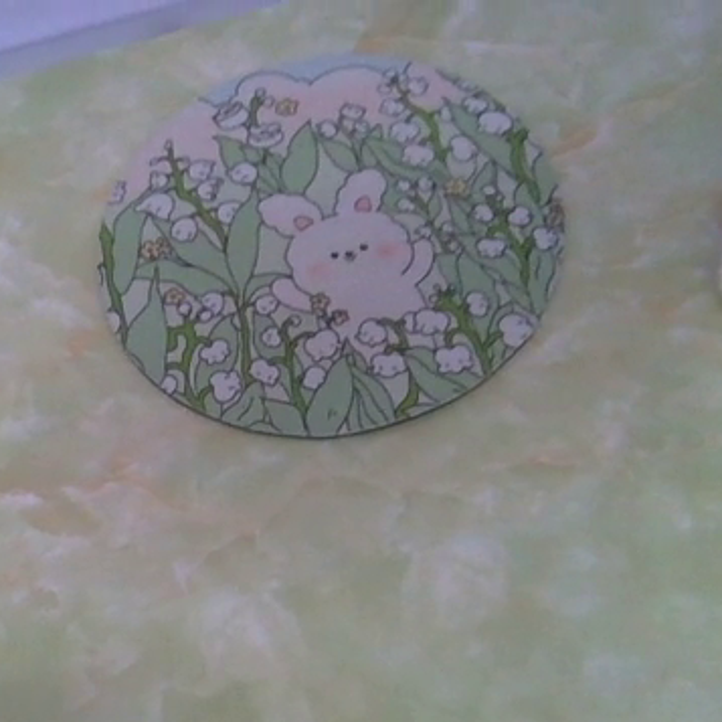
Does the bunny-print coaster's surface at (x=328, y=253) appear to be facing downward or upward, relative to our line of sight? Up
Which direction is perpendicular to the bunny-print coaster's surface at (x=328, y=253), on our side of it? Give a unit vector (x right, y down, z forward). x=0.03, y=-0.49, z=-0.87
